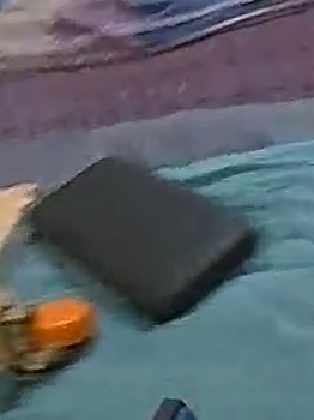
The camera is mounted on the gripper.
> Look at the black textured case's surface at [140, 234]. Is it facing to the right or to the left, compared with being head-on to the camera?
to the left
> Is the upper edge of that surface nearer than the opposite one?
no
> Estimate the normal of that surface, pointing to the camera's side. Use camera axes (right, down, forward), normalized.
x=-0.35, y=-0.74, z=-0.58
